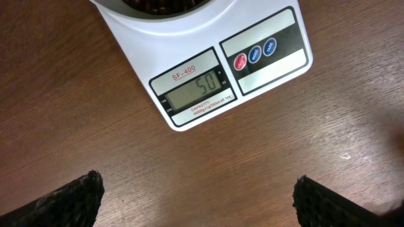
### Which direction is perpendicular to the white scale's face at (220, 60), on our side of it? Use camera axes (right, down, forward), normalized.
x=0.03, y=0.36, z=-0.93

